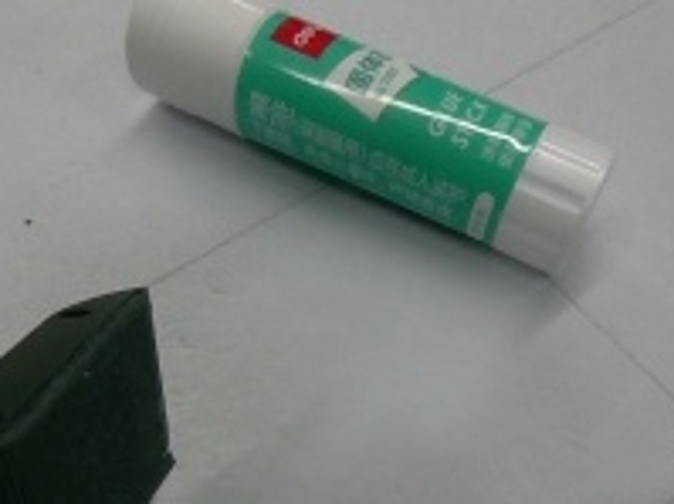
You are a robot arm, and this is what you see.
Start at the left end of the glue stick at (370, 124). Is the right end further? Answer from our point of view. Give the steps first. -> Ends: right (594, 210); left (126, 32)
Axis, left to right (right, down, forward): x=0.89, y=0.36, z=-0.27
Result: no
